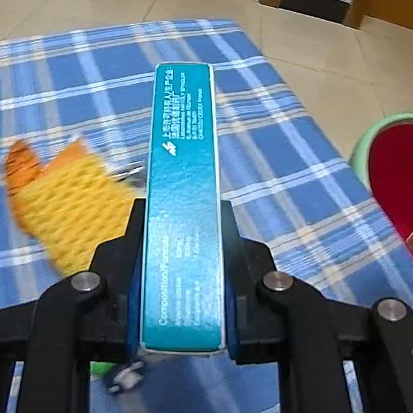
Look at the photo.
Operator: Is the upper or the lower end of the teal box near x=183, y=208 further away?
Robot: Upper.
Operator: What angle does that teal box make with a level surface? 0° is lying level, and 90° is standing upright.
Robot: 9°.
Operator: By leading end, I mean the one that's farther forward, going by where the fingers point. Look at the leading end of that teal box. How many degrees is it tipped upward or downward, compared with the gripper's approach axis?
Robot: 37° up.
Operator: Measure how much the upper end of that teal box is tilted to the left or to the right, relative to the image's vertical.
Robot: 1° right.
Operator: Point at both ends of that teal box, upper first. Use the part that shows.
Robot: x=184, y=62 and x=182, y=353
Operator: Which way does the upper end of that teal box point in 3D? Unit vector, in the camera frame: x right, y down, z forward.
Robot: [-0.02, -0.92, 0.39]
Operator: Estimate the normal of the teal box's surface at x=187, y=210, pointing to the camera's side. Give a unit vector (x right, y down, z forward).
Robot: [0.05, -0.39, -0.92]
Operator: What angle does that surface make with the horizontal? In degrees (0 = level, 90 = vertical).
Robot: 11°.
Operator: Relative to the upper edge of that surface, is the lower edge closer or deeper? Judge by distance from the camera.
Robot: Closer.
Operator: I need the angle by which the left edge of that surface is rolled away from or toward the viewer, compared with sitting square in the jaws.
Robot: 0°.
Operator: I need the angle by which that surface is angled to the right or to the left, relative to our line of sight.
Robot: 0°.
